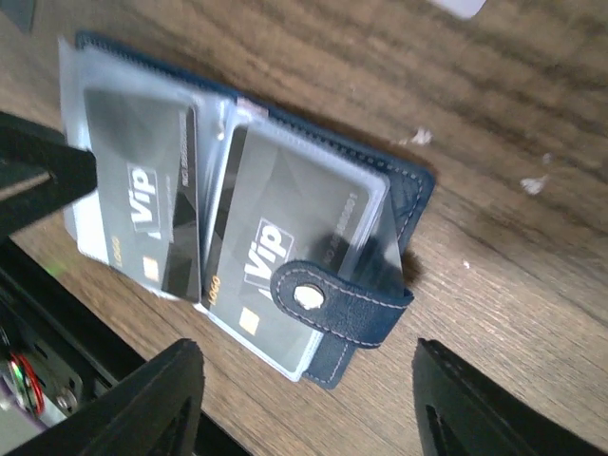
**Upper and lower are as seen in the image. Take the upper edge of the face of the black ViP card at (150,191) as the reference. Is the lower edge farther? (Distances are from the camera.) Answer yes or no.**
Yes.

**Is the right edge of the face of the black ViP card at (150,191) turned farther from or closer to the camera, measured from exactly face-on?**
Closer.

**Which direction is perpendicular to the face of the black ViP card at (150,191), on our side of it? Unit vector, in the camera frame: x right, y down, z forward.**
(-0.40, 0.35, -0.85)

